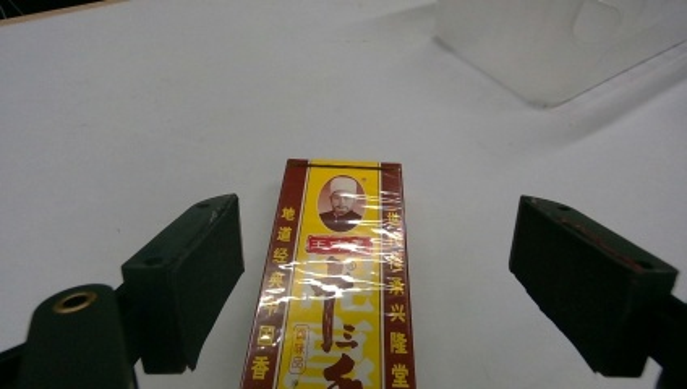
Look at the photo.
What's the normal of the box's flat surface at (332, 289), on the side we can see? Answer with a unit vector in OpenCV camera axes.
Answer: (0.04, -0.65, -0.76)
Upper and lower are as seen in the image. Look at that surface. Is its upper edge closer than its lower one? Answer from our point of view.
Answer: No.
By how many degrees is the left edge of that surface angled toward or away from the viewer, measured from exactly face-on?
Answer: 1 degree toward the viewer.
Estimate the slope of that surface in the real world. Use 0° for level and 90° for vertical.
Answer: 3 degrees.
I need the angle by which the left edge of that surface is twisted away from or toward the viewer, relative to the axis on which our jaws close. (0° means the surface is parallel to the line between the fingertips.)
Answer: 3 degrees toward the viewer.
